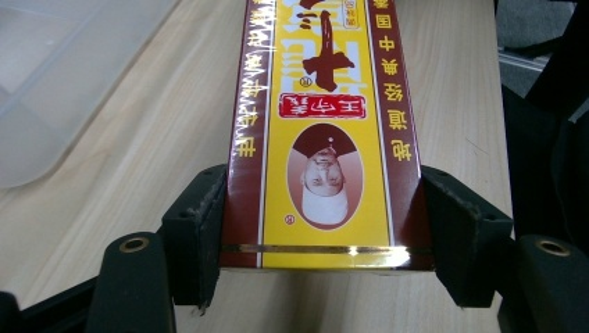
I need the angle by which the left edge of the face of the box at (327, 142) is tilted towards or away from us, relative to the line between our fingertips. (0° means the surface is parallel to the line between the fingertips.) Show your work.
Normal (right, down, forward): [0.00, -0.39, -0.92]
Line between the fingertips: [1.00, 0.00, 0.00]
Result: 0°
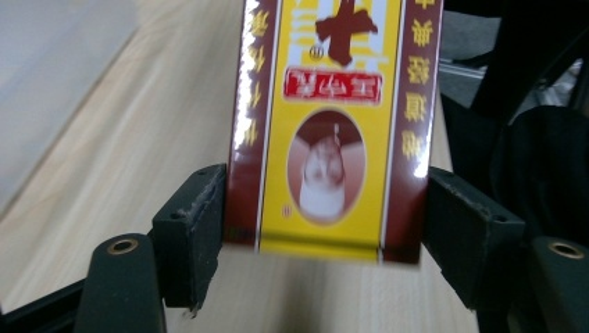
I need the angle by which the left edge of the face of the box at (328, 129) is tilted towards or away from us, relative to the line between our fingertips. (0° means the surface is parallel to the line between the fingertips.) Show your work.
Normal (right, down, forward): [-0.09, -0.02, -1.00]
Line between the fingertips: [1.00, 0.00, 0.00]
Result: 5° away from us
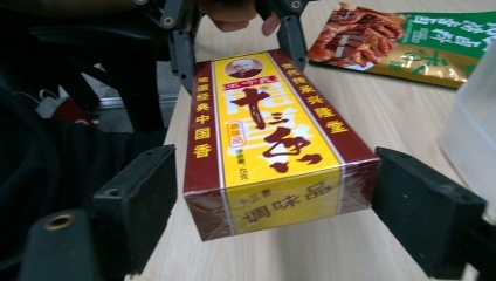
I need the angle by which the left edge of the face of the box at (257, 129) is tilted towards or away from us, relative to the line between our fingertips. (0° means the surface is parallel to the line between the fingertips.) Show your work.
Normal (right, down, forward): [-0.11, -0.77, -0.63]
Line between the fingertips: [1.00, 0.01, 0.01]
Result: 7° away from us
